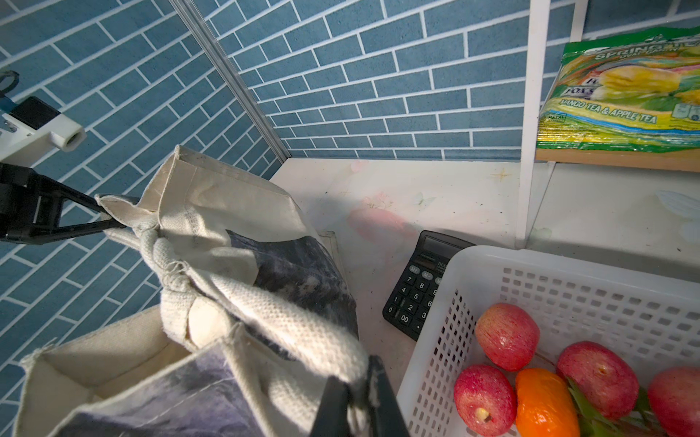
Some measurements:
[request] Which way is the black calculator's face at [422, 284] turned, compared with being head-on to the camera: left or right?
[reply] left
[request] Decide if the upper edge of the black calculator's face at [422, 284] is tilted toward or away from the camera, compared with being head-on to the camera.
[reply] away
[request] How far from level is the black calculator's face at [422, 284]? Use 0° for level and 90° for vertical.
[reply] 8 degrees
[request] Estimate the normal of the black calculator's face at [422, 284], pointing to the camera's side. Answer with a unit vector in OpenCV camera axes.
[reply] x=-0.46, y=-0.55, z=-0.70
